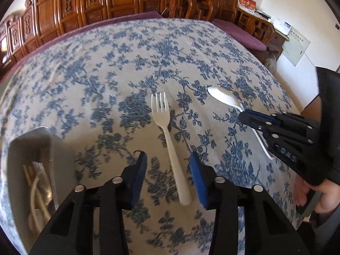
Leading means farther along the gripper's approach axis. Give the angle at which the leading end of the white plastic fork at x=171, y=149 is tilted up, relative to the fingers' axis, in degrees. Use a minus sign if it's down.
46
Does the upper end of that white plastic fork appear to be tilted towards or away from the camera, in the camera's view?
away from the camera
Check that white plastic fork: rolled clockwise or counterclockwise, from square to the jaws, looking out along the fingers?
counterclockwise
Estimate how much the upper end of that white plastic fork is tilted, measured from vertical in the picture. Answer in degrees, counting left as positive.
16
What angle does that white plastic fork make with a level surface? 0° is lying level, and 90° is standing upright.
0 deg
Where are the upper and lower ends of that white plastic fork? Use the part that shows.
x=155, y=92 and x=187, y=205
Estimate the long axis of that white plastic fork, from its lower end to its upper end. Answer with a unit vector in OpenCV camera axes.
(-0.26, -0.87, 0.43)
